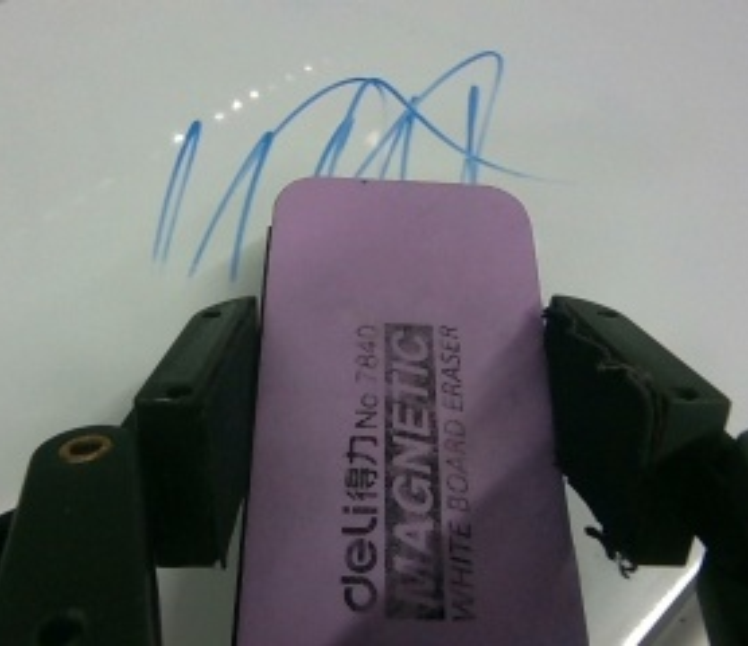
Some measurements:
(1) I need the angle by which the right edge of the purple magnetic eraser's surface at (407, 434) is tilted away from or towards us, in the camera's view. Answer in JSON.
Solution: {"direction": "away", "degrees": 9}
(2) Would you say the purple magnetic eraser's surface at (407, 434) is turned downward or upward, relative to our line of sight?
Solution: Up.
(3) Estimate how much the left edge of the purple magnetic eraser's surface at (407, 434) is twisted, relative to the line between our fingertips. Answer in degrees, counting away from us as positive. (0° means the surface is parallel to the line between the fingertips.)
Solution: -3
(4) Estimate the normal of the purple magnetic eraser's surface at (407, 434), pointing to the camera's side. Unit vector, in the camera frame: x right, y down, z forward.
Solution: [0.09, -0.44, -0.89]
